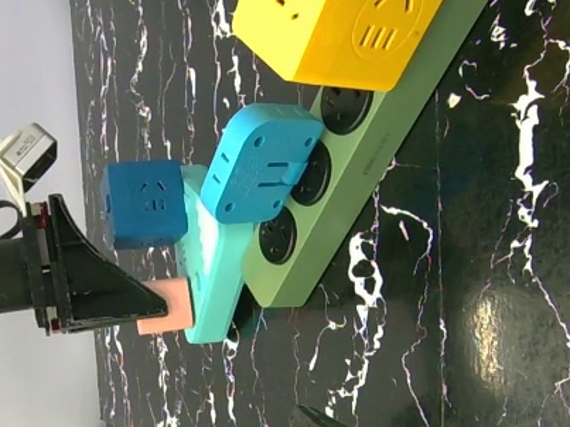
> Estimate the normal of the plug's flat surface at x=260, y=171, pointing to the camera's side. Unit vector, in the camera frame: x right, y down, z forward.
x=0.58, y=0.60, z=-0.55
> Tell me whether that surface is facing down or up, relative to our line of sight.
Down.
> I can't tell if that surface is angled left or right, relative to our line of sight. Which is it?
Right.
